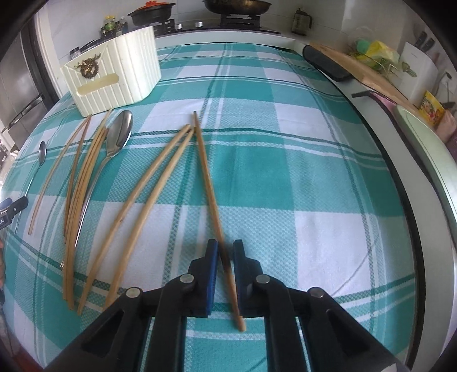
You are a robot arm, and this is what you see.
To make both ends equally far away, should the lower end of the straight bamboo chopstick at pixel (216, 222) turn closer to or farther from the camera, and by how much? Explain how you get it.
Ends: lower (242, 331); upper (194, 111)
Axis, upper to lower (right, down, forward): x=0.22, y=0.83, z=-0.52
Result: Turn it 33 degrees farther from the camera.
